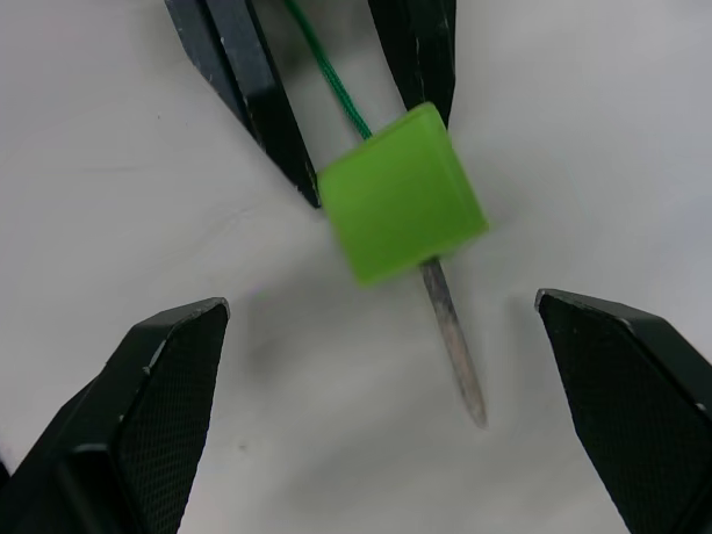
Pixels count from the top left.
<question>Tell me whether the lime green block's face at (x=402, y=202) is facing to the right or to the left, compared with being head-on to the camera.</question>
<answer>left</answer>
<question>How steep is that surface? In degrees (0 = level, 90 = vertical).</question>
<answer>35 deg</answer>
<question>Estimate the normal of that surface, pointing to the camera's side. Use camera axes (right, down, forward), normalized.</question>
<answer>[-0.46, 0.17, -0.87]</answer>
